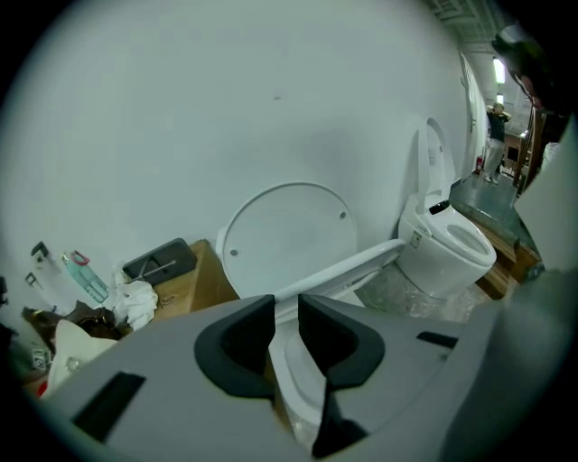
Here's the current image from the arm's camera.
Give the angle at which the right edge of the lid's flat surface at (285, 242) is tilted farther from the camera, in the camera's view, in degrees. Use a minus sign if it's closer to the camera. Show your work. Normal (right, down, forward): [0.28, 0.38, -0.88]
Result: 17
